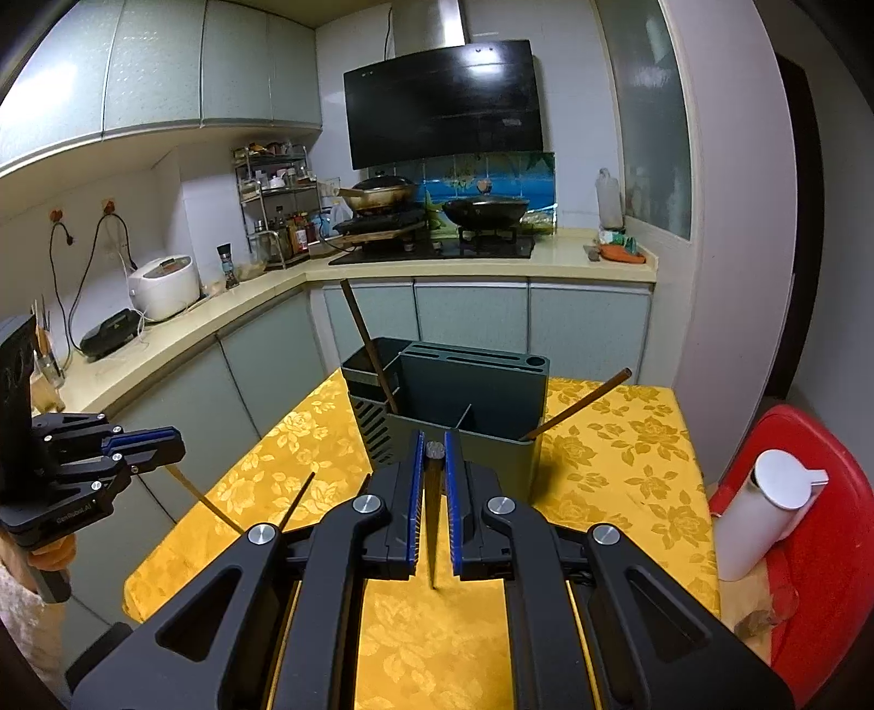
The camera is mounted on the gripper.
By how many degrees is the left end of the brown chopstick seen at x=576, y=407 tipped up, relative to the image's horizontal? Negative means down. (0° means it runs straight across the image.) -33
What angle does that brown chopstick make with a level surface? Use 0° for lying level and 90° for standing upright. 52 degrees
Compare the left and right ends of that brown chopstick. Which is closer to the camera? the right end
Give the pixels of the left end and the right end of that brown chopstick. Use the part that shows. x=520, y=441 and x=630, y=370
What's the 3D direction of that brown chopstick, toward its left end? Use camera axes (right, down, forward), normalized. (-0.33, 0.51, 0.80)
